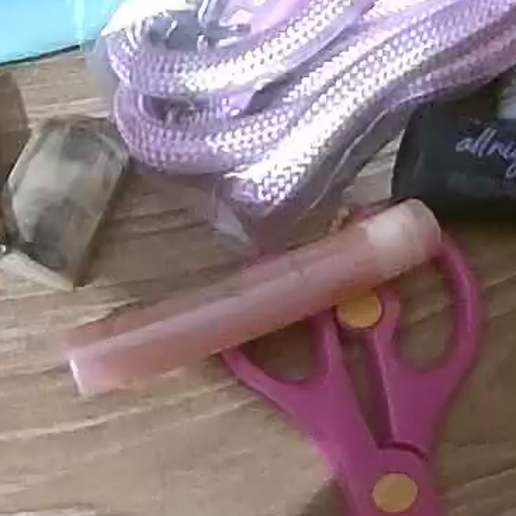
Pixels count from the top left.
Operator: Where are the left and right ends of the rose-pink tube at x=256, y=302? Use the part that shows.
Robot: x=69, y=368 and x=435, y=218
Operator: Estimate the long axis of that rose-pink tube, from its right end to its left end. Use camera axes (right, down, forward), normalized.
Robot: [-0.89, 0.38, -0.24]
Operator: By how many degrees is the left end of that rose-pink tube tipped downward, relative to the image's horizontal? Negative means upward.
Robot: 22
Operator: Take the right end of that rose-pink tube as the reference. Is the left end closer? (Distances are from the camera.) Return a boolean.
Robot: True
